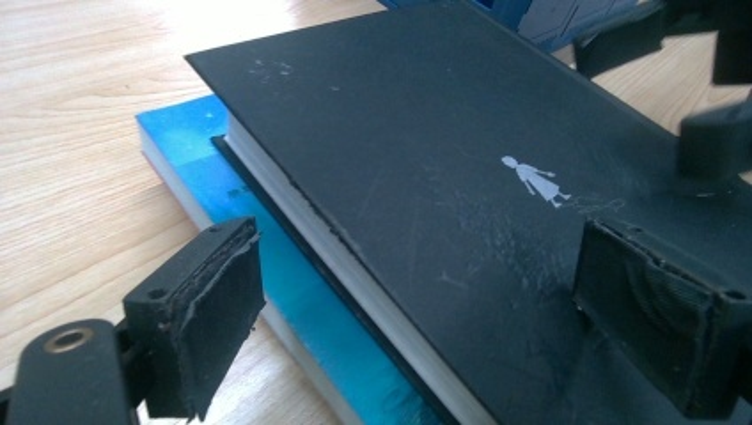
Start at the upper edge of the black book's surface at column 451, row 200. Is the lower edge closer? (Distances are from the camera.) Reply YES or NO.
YES

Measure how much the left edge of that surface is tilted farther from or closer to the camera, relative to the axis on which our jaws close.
8° closer.

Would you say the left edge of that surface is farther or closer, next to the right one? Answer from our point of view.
Closer.

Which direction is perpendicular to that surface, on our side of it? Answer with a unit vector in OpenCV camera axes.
[0.14, -0.57, -0.81]

